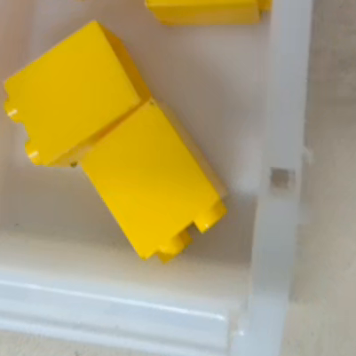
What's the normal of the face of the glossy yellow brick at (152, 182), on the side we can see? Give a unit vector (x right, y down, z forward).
(-0.16, 0.04, -0.99)
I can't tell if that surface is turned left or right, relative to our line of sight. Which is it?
Left.
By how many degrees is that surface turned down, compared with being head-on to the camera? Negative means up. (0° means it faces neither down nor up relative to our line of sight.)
3
